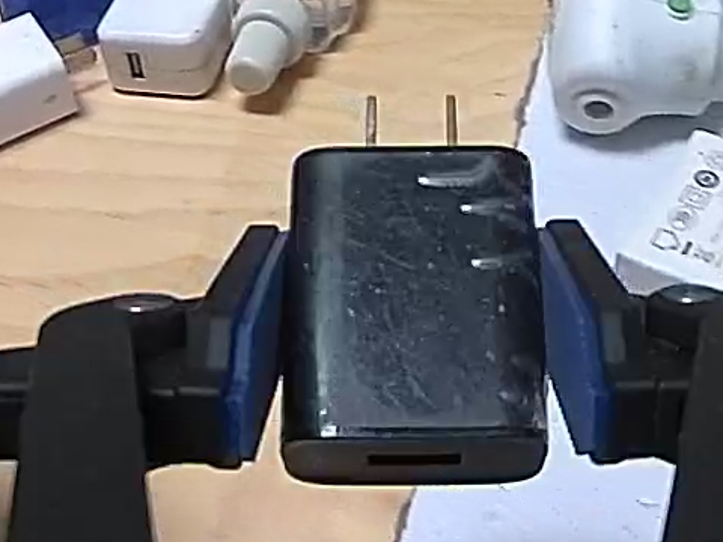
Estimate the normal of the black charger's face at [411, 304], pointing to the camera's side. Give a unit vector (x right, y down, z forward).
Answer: (-0.04, -0.49, -0.87)
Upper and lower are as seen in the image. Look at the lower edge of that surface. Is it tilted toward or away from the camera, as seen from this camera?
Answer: toward
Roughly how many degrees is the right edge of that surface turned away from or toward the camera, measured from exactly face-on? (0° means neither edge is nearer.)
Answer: toward by 1 degree
